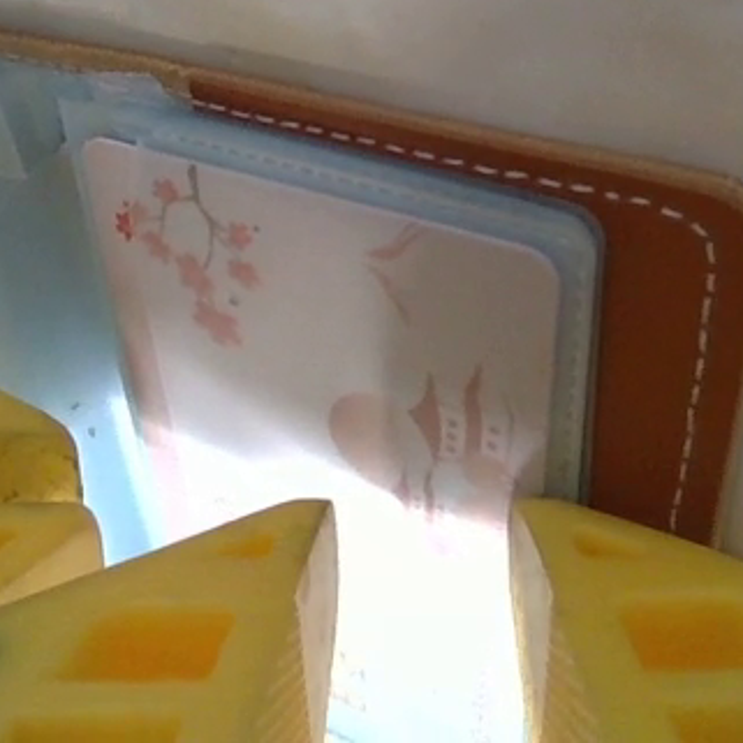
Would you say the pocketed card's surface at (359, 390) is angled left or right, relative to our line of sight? left
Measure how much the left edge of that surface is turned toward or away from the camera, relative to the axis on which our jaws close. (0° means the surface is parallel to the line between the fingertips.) away from the camera by 28°
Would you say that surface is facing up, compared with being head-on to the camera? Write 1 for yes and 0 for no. 0
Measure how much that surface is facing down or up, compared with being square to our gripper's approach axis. down by 4°
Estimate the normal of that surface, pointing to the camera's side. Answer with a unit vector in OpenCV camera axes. [-0.50, 0.57, -0.65]
